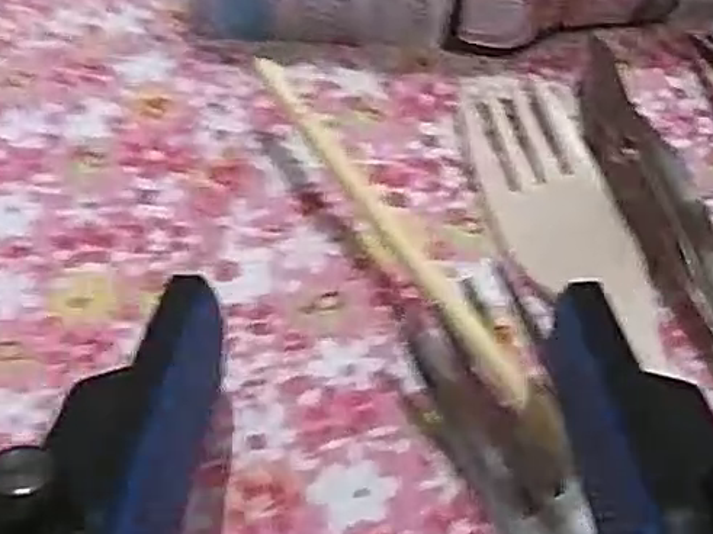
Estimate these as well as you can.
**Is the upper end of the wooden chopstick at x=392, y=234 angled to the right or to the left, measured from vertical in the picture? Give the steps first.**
Ends: upper x=256, y=59; lower x=531, y=405
Result: To the left.

